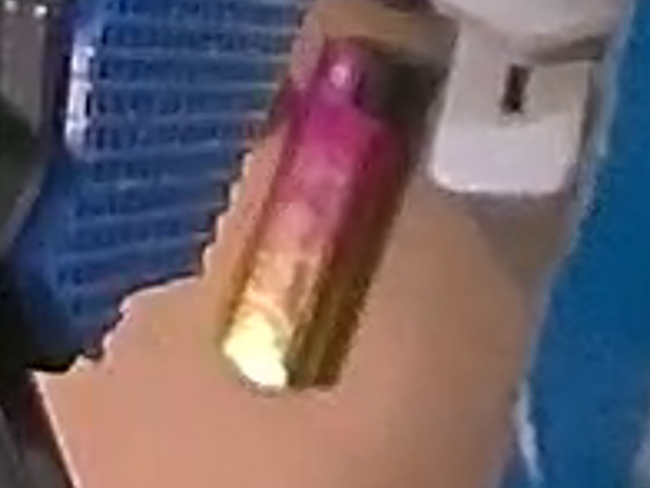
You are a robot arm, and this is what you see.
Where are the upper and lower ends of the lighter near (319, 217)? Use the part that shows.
(376, 40) and (265, 394)
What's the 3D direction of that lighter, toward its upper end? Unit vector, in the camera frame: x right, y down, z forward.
x=0.32, y=-0.94, z=-0.15
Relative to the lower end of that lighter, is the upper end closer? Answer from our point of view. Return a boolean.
true
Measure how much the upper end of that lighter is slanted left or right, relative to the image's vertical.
17 degrees right
